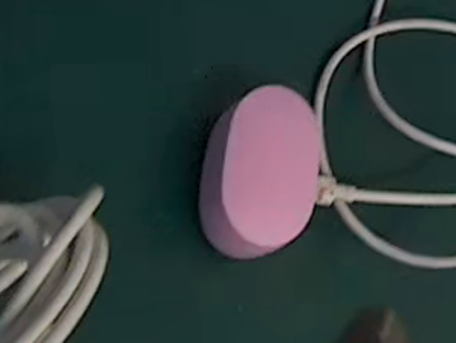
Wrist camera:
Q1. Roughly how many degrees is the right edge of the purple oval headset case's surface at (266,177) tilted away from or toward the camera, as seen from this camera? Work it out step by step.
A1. Normal (right, down, forward): x=0.53, y=-0.26, z=-0.81
Result: 35° away

